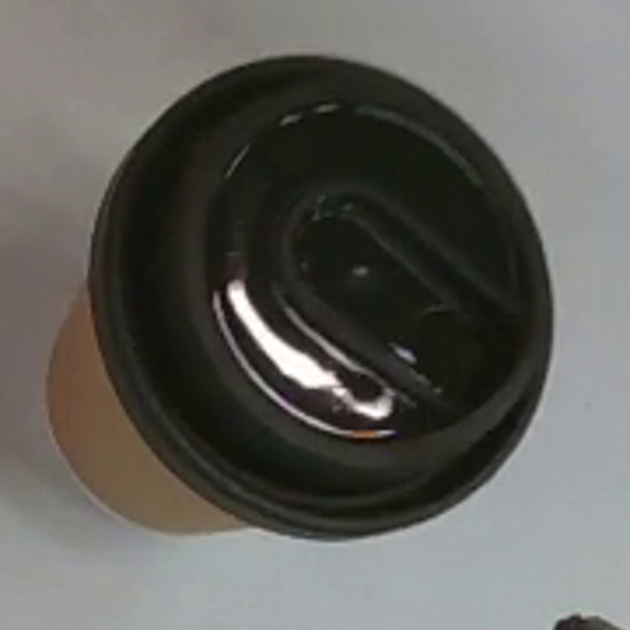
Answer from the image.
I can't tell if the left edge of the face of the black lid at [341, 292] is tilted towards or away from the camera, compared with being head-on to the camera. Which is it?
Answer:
towards the camera
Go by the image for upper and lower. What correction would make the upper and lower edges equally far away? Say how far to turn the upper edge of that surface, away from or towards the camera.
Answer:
turn it towards the camera by 21 degrees
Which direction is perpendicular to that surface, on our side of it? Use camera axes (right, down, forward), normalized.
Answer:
x=0.42, y=-0.31, z=-0.85
